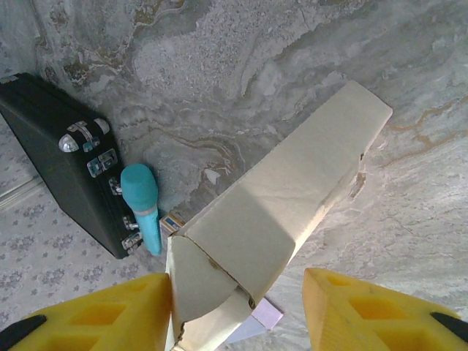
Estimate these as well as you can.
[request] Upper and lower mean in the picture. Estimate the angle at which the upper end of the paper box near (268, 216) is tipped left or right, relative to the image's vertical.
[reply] right by 39 deg
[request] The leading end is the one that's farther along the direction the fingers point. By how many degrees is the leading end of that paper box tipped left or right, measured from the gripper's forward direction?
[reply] right by 40 deg
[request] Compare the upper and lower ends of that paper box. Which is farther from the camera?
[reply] the upper end
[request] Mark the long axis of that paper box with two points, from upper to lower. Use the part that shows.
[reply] (367, 90) and (163, 346)
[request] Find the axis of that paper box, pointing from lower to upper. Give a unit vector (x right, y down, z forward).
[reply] x=0.60, y=-0.60, z=0.52
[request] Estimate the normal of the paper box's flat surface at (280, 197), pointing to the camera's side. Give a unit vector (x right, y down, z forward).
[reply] x=0.24, y=-0.53, z=-0.81
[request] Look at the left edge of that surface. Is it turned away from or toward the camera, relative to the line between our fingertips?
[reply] toward the camera
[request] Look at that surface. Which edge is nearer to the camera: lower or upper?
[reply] the lower edge
